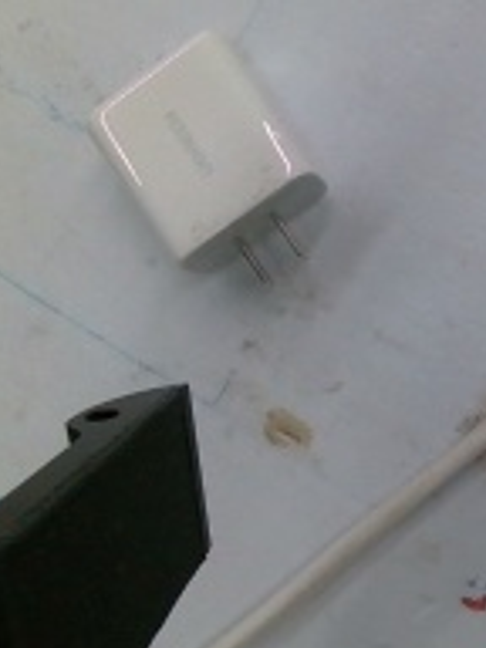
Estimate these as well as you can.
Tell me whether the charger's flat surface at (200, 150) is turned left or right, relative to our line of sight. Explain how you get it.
Normal (right, down, forward): x=-0.35, y=-0.09, z=-0.93
Result: left
